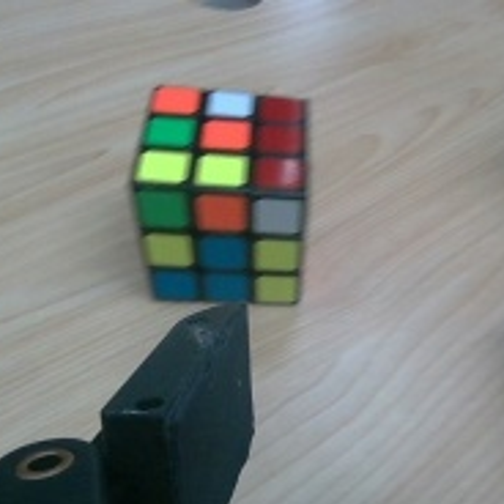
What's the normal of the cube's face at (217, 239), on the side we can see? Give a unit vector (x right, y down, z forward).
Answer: [-0.07, 0.70, -0.71]
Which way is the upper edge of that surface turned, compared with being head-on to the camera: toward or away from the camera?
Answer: toward the camera
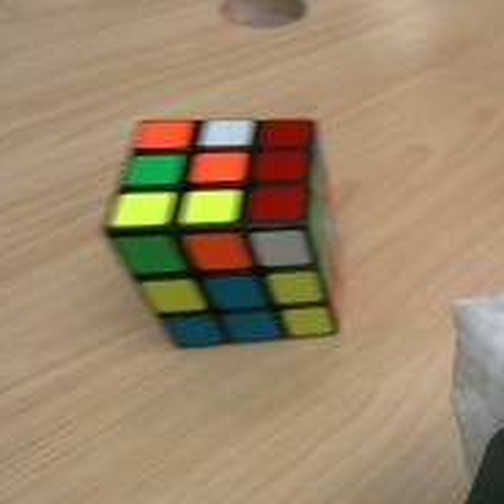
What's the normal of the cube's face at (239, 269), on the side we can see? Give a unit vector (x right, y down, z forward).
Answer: [-0.13, 0.69, -0.71]
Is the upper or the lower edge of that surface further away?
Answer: the lower edge
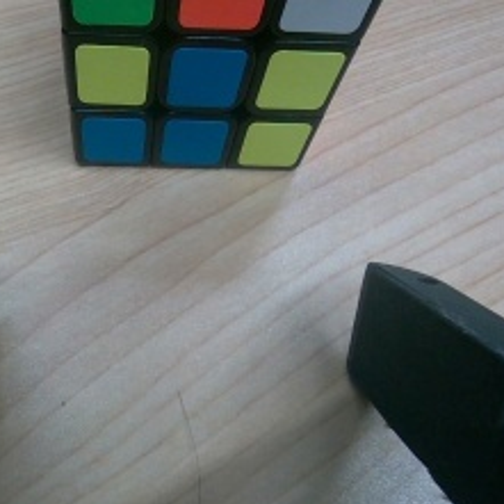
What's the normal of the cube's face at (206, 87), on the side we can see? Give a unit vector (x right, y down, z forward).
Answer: [0.11, 0.86, -0.50]
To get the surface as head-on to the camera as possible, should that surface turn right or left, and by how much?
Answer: turn it 7 deg left
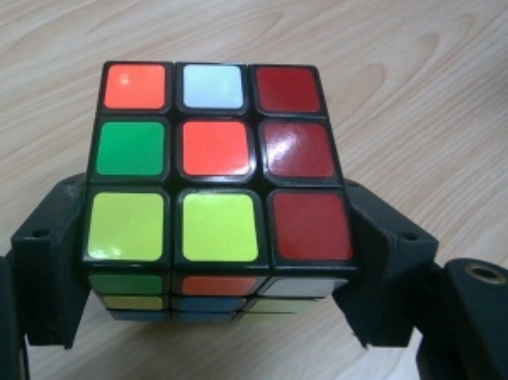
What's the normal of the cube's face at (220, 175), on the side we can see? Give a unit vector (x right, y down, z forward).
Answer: [0.22, -0.43, -0.87]
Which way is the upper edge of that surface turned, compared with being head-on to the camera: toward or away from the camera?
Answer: away from the camera
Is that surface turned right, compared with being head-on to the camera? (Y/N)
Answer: Y
